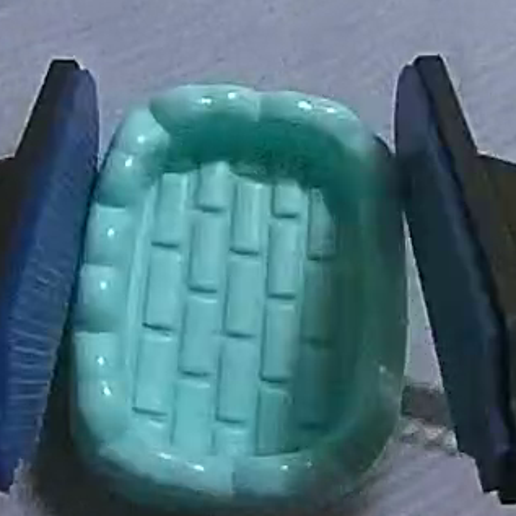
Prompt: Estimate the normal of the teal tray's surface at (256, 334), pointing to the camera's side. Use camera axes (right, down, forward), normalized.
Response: (0.05, -0.27, -0.96)

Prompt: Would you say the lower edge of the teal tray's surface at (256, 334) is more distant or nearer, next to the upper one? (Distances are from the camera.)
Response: Nearer

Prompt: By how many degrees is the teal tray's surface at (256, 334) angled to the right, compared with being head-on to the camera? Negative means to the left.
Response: 3

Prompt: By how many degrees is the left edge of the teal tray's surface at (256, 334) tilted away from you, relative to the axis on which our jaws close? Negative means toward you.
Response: -1

